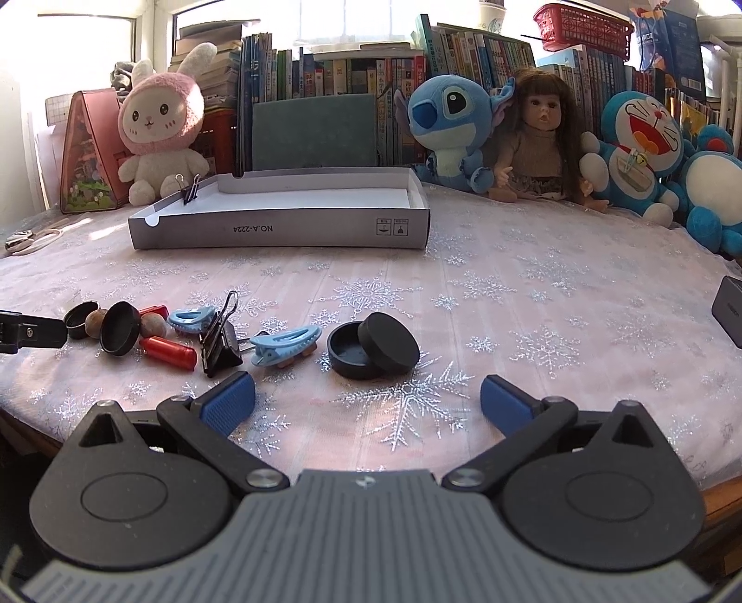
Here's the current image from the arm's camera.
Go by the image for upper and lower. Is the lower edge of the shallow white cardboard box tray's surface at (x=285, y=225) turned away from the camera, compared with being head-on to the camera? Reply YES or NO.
YES

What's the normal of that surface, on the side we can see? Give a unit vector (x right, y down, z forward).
[-0.04, 0.53, -0.85]

